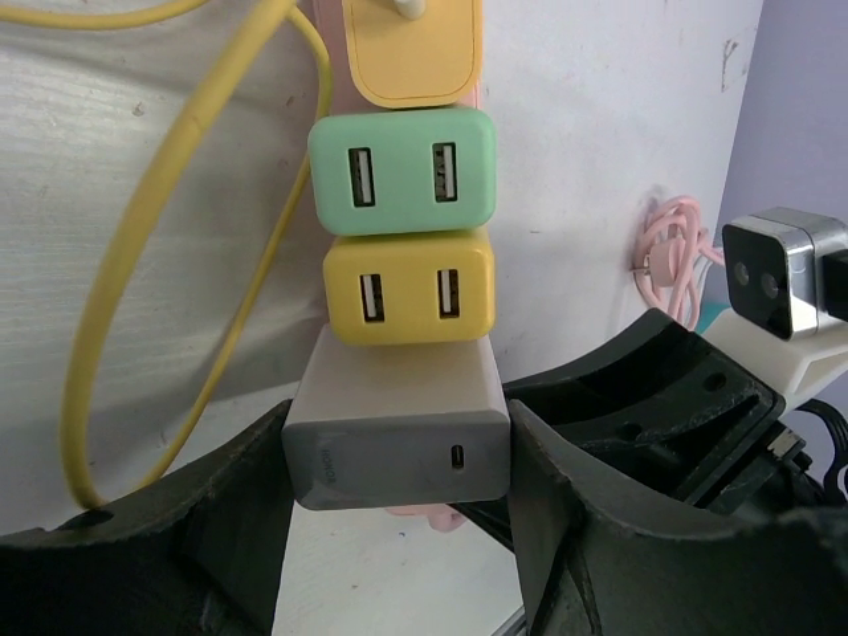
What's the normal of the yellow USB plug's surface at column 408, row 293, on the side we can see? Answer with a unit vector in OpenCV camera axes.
(-0.03, 0.38, -0.92)
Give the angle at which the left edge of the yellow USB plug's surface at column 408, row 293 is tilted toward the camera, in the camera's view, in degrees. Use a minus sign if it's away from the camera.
-4
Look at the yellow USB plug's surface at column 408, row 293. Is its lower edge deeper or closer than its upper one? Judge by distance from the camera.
Deeper.
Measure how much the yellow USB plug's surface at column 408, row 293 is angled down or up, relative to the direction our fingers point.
25° up.
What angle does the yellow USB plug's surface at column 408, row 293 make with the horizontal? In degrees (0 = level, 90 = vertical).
49°.
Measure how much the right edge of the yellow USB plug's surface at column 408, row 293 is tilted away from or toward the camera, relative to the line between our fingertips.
2° toward the camera.
